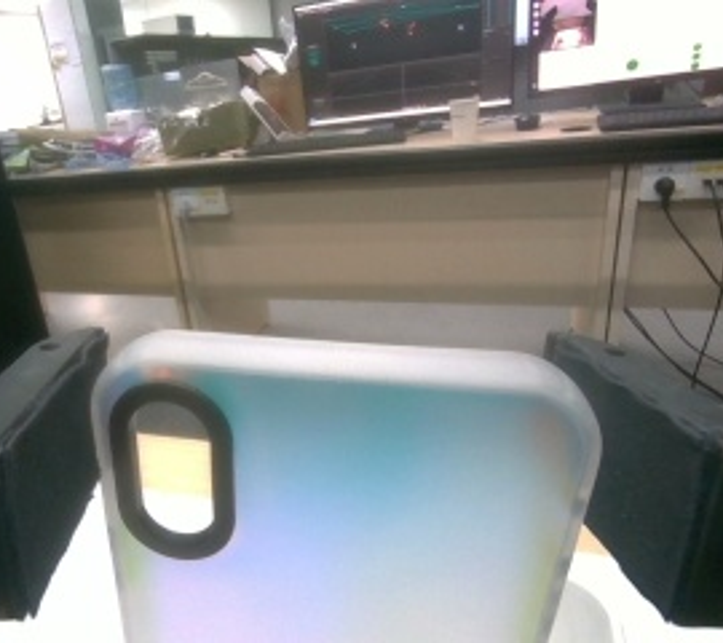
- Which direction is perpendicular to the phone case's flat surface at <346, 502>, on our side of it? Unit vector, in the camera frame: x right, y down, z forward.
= x=0.02, y=0.31, z=-0.95
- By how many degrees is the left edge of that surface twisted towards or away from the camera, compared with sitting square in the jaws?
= away by 8°
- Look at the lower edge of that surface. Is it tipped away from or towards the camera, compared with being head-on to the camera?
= away
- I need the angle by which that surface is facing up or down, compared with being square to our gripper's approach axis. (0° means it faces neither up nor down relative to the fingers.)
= 0°
